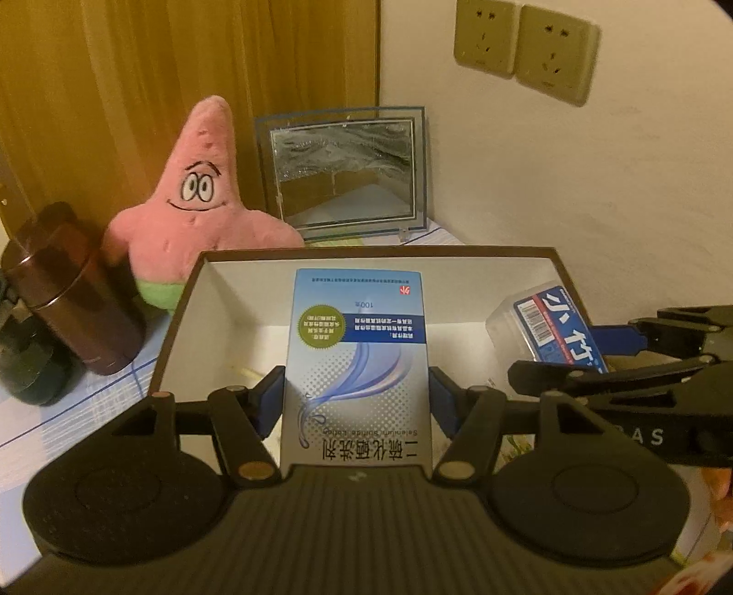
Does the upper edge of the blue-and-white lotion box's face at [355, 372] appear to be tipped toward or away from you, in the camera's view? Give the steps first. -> Normal (right, down, forward): (0.03, -0.47, -0.88)
Result: away from me
